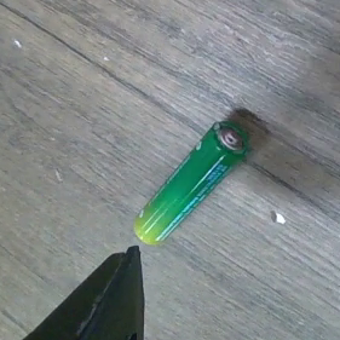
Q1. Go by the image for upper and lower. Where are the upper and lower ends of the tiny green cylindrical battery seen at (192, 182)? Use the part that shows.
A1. (242, 129) and (140, 239)

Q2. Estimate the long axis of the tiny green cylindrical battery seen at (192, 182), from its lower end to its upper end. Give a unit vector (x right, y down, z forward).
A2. x=0.47, y=-0.56, z=-0.68

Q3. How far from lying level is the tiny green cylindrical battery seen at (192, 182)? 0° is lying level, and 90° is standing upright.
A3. 2°.

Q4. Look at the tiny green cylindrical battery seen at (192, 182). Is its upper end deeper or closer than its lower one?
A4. Closer.

